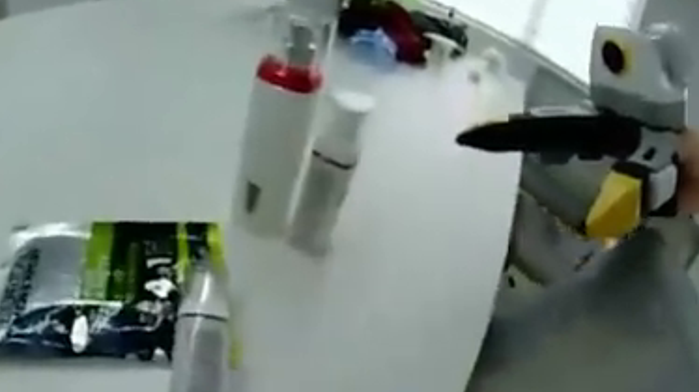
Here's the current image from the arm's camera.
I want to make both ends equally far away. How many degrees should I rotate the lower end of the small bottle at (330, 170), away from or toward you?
turn it toward me by 30 deg
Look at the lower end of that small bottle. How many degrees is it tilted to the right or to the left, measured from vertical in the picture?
to the left by 18 deg
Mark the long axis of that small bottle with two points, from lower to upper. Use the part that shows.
(303, 250) and (354, 90)
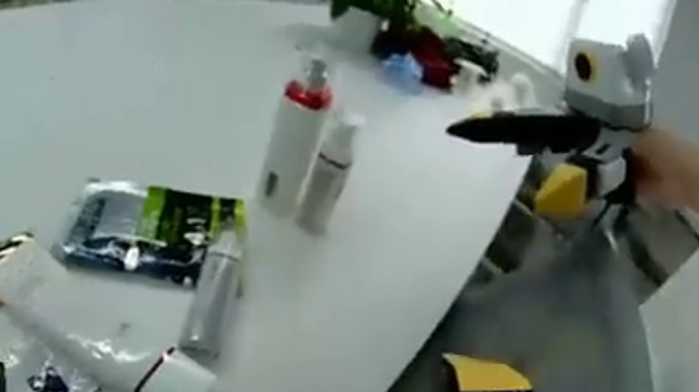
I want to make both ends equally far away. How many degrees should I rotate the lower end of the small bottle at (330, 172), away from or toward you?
turn it toward me by 30 deg
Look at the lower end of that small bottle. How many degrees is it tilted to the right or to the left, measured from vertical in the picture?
to the left by 21 deg
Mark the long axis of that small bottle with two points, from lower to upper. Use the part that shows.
(307, 229) and (351, 114)
